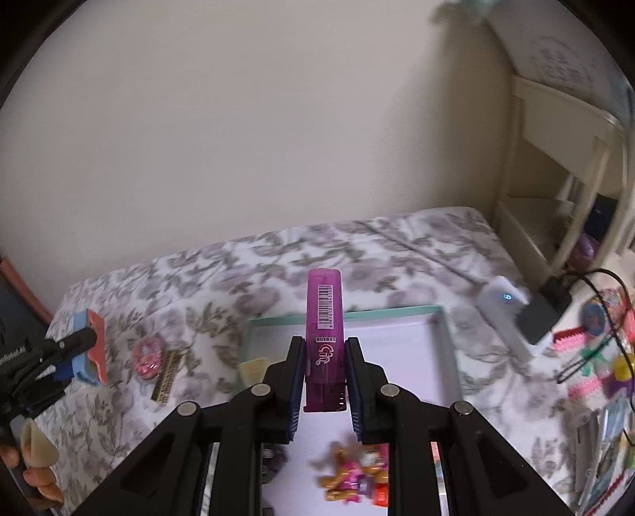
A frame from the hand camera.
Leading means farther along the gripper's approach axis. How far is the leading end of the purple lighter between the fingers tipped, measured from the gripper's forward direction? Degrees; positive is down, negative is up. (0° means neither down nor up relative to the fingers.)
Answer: -43
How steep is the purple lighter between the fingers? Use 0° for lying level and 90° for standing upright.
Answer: 8 degrees
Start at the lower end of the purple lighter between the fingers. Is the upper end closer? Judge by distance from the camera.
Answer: no
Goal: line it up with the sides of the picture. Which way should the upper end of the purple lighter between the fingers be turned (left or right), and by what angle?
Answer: turn it right by 1 degree
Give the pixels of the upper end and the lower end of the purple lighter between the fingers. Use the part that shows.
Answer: (x=324, y=268) and (x=325, y=412)
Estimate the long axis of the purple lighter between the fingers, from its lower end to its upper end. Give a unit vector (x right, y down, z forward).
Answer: [0.00, -0.80, 0.60]
